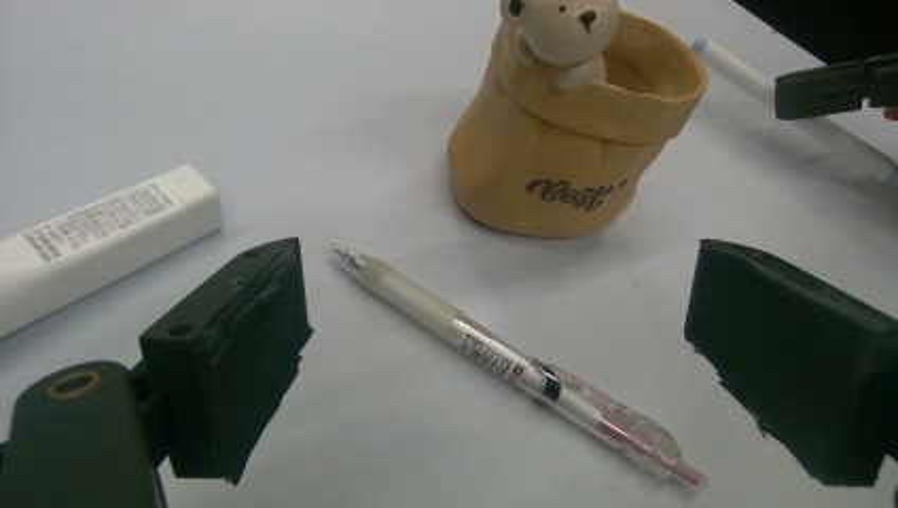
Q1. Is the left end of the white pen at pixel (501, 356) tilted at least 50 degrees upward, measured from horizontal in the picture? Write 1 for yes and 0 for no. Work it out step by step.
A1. Ends: left (330, 250); right (706, 482)
Result: 0

